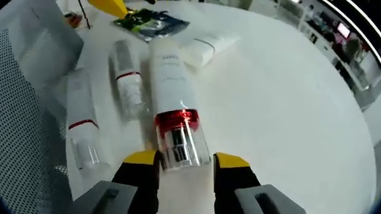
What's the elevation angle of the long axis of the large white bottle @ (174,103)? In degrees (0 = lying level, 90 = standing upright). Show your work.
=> Ends: lower (187,168); upper (162,37)
Axis, upper to lower (right, down, forward): x=0.22, y=0.88, z=-0.42
Up: x=0.19, y=-0.53, z=-0.83
Result: 4 deg
